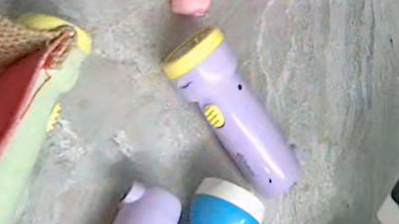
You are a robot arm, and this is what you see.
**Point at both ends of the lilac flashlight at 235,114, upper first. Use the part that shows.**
186,41 and 287,191

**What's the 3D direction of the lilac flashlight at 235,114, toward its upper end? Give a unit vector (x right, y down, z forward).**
(-0.58, -0.76, -0.28)

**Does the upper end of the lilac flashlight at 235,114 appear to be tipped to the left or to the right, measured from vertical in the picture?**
left

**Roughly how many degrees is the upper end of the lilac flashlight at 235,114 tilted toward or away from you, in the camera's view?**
19 degrees toward

